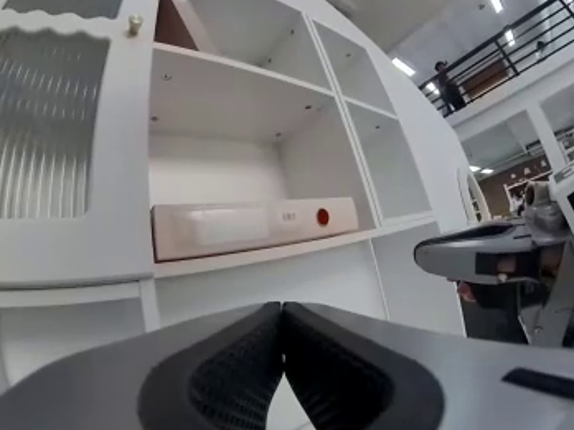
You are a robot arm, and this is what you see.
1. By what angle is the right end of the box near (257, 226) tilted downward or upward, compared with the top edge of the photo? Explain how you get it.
Ends: right (357, 214); left (153, 236)
Result: 6° up
